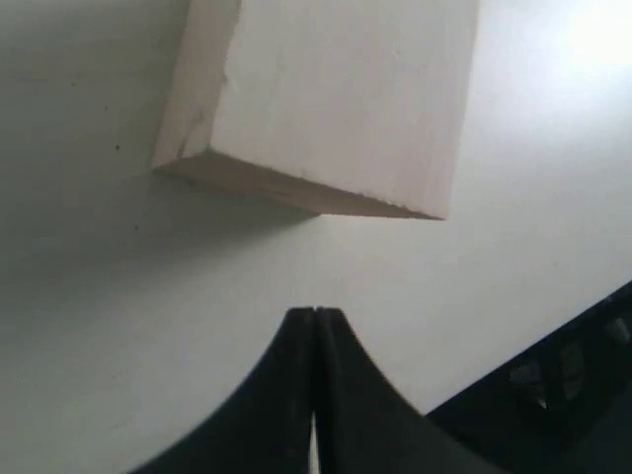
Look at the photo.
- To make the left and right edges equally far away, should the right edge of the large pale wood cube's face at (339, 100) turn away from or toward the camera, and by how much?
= Turn it toward the camera by 32°.
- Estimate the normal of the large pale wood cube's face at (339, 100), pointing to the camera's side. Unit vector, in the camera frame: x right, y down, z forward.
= x=0.47, y=0.04, z=-0.88
